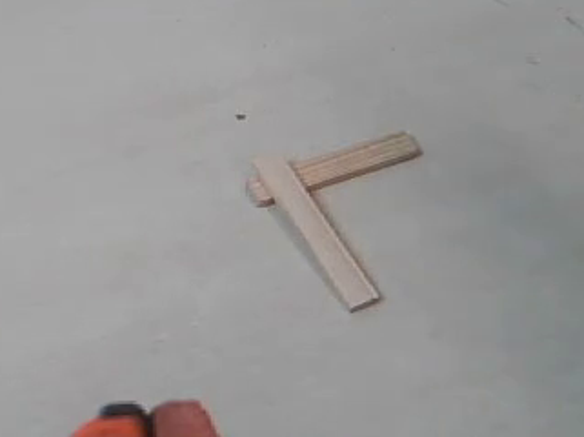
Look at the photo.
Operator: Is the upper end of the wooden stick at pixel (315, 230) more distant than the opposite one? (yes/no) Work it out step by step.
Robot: Ends: upper (264, 154); lower (368, 307)
Axis, lower to upper (right, down, forward): x=-0.49, y=-0.74, z=0.46
Result: Yes
